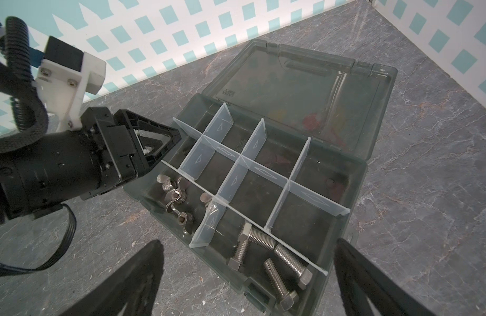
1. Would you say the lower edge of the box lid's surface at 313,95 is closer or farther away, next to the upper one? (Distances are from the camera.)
closer
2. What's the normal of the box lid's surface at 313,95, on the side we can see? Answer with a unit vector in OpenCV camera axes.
[-0.22, -0.39, -0.89]
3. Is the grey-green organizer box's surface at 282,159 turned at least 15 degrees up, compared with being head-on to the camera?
yes
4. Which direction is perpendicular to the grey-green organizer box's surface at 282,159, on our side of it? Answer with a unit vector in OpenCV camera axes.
[-0.22, -0.41, -0.89]
